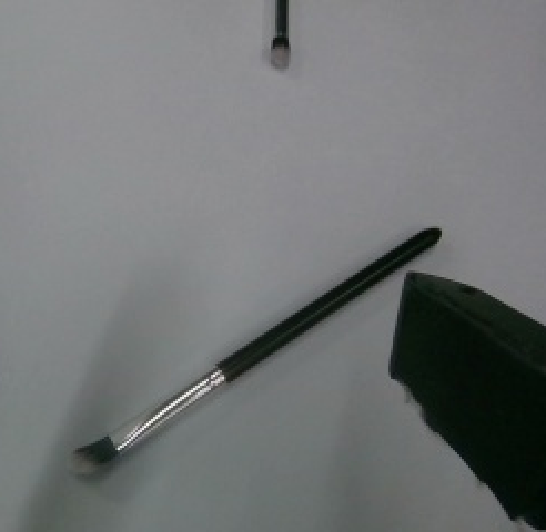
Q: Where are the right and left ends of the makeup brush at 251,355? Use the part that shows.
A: 439,230 and 73,471
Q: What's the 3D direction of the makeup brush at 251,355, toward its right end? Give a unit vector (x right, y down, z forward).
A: [0.77, -0.49, 0.41]
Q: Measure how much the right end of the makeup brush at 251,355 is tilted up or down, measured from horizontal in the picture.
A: 33° up
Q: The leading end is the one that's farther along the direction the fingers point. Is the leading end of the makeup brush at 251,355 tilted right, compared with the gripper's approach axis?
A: yes
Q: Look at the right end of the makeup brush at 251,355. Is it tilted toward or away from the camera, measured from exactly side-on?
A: away
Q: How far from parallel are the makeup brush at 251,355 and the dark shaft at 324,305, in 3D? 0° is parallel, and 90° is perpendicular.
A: 2°
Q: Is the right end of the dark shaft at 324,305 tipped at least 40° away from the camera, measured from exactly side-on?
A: no
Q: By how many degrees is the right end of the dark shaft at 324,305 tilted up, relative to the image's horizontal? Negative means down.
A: 34
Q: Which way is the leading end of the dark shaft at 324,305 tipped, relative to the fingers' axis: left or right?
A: right
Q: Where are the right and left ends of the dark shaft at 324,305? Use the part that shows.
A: 438,229 and 223,374
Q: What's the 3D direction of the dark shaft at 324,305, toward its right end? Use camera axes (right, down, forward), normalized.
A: [0.75, -0.48, 0.45]
